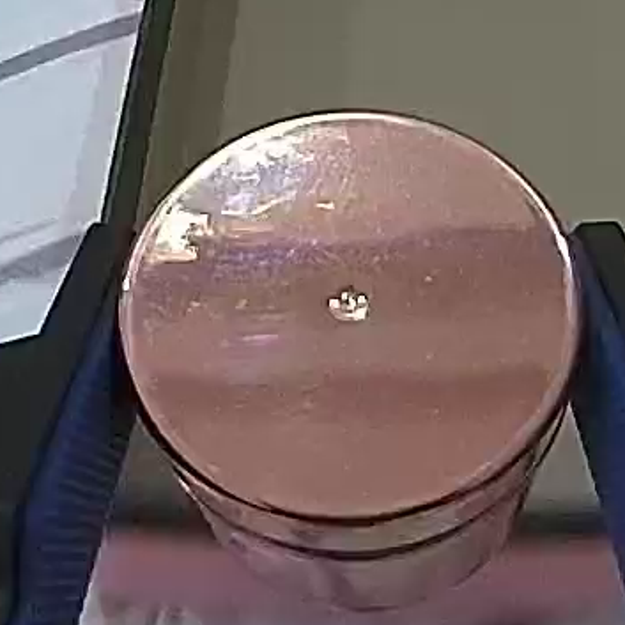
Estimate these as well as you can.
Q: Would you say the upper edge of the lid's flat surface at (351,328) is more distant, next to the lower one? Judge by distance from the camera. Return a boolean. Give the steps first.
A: Normal (right, down, forward): [-0.10, -0.34, -0.94]
Result: true
